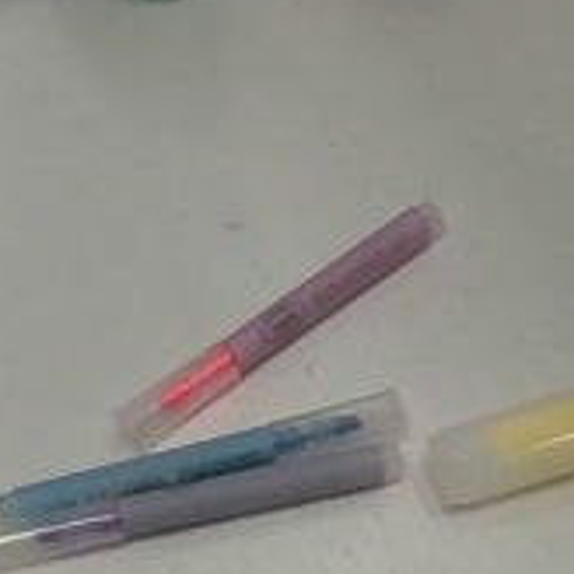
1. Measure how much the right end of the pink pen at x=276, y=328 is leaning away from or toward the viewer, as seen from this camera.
19° away
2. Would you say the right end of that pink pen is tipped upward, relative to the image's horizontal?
Yes
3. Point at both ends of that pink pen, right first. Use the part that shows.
x=438, y=213 and x=120, y=439
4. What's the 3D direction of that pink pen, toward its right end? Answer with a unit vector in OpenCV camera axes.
(0.78, -0.52, 0.34)
